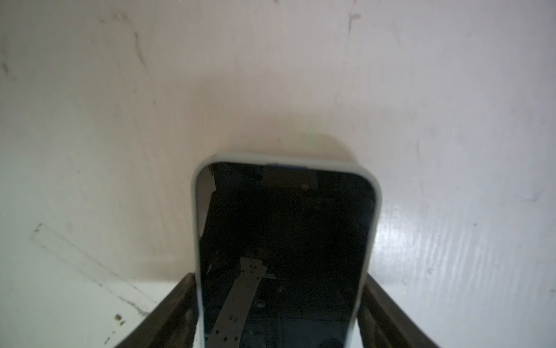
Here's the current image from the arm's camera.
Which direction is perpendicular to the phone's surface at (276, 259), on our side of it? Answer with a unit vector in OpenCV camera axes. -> [-0.04, 0.20, -0.98]
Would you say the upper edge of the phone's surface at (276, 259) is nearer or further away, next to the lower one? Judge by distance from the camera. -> nearer
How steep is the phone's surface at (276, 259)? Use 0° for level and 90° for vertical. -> 4 degrees
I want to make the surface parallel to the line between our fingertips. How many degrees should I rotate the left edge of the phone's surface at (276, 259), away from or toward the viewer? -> turn it 2 degrees toward the viewer
